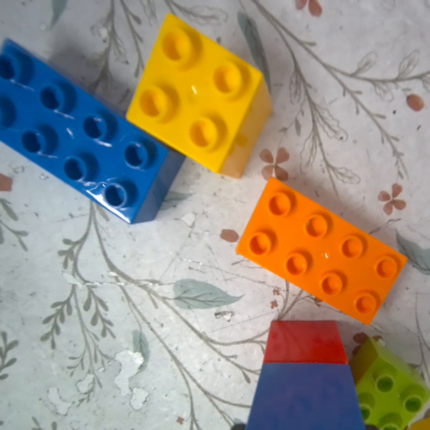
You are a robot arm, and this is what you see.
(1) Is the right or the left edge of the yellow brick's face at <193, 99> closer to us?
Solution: Right
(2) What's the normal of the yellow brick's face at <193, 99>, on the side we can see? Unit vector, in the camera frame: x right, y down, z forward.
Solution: x=-0.26, y=0.09, z=-0.96
